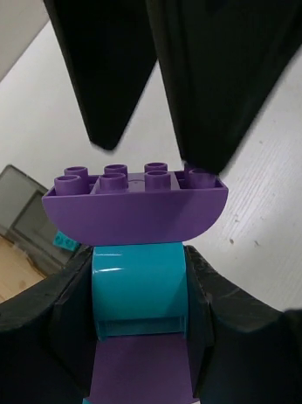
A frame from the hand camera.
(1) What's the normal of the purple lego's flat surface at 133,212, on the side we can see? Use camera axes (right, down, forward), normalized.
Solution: (0.03, 0.45, -0.89)
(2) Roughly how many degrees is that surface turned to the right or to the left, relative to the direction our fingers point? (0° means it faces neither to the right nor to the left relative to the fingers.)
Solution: right by 2 deg
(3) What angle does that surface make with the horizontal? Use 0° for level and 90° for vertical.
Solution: 52 deg
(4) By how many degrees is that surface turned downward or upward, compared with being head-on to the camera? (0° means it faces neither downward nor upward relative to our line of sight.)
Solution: down by 28 deg
